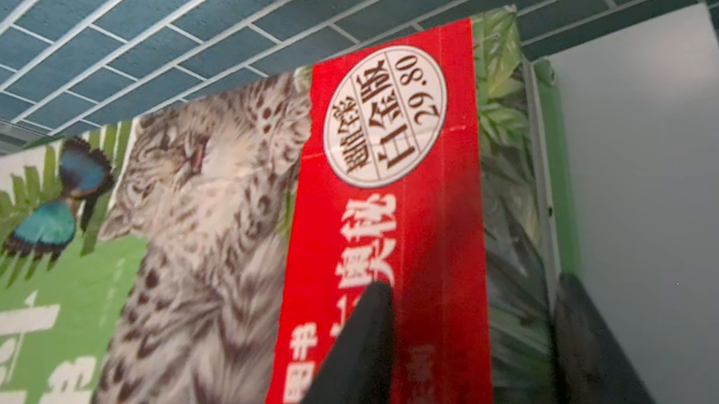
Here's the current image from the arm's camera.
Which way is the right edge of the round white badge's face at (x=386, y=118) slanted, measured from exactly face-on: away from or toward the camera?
toward

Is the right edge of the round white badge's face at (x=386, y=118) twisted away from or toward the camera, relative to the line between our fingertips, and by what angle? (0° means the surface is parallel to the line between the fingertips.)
toward by 26 degrees

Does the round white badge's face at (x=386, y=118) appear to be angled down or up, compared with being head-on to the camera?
up

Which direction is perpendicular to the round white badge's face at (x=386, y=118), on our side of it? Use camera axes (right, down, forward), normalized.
x=-0.58, y=-0.31, z=-0.75

